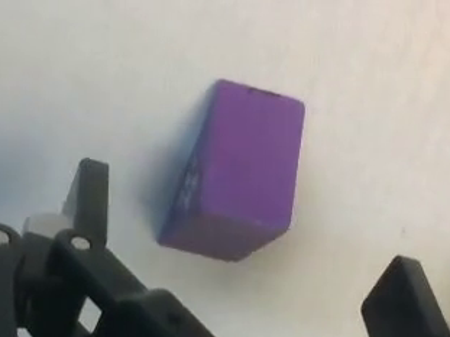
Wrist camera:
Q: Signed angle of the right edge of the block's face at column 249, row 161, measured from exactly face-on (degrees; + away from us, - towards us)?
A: 21
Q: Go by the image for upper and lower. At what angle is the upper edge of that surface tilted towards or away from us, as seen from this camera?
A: 20° away
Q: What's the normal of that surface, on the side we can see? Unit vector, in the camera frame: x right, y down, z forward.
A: (0.31, -0.32, -0.89)
